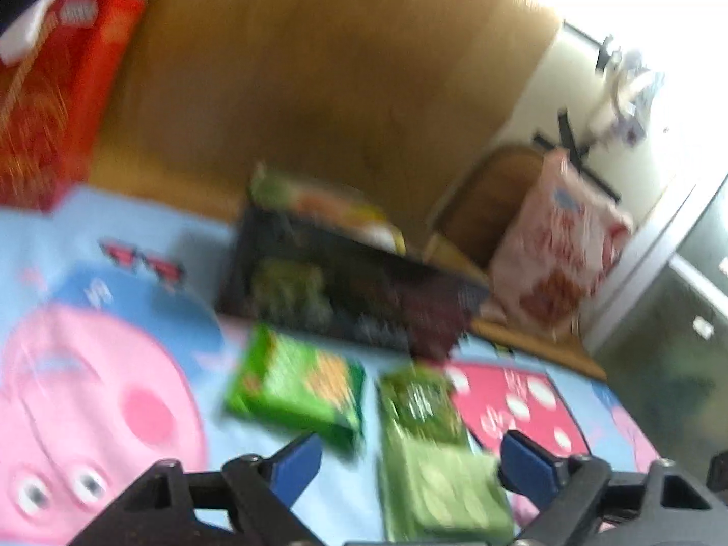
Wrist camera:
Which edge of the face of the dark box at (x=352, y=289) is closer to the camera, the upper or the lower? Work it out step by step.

Normal (right, down, forward): (0.25, 0.46, -0.85)
Result: Upper

